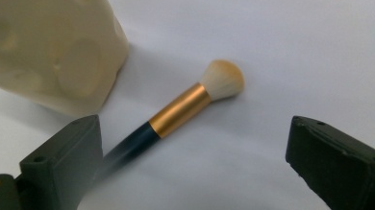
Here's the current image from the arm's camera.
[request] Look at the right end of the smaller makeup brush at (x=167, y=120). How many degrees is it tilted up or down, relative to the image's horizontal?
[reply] Up by 37 deg.
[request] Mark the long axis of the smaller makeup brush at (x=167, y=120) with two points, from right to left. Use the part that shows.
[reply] (x=238, y=67) and (x=92, y=175)
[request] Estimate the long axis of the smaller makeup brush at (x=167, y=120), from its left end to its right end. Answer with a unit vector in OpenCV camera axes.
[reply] [0.80, -0.60, 0.05]
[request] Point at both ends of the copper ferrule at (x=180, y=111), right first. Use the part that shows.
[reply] (x=206, y=91) and (x=155, y=131)
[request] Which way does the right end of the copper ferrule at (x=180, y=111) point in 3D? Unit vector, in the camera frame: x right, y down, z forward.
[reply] [0.79, -0.61, 0.03]
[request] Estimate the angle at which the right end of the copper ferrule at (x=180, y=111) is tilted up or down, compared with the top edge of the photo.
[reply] Up by 38 deg.
